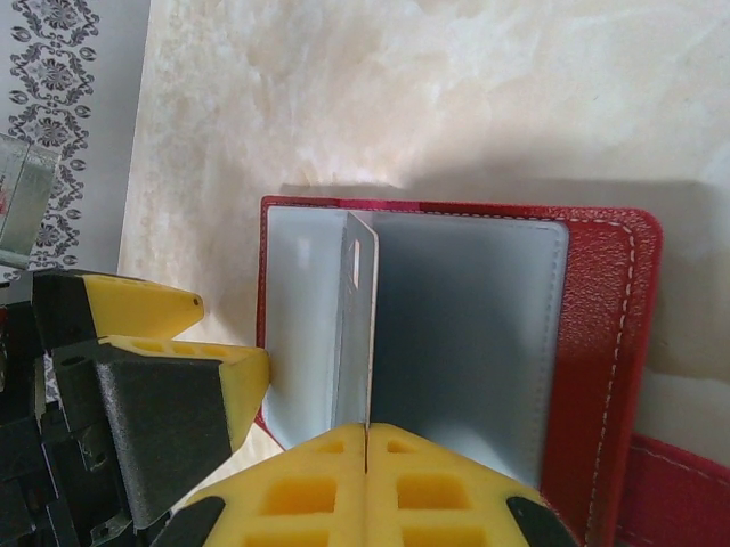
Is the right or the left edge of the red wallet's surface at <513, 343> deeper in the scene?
Left.
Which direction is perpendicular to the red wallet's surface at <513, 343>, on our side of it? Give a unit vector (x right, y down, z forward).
x=-0.74, y=0.04, z=-0.67
